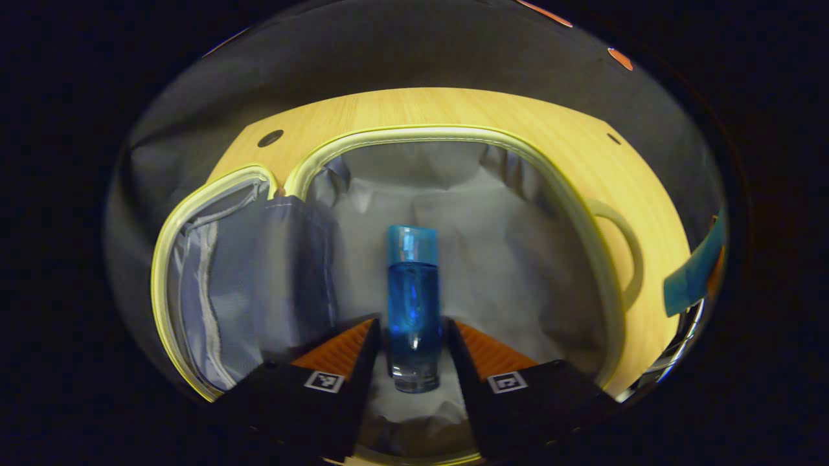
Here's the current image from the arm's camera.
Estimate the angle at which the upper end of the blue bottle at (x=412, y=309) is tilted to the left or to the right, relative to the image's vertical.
4° left.

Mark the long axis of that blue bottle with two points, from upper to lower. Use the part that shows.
(x=406, y=224) and (x=419, y=392)

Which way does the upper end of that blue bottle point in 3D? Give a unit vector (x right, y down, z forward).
[-0.07, -0.92, 0.38]

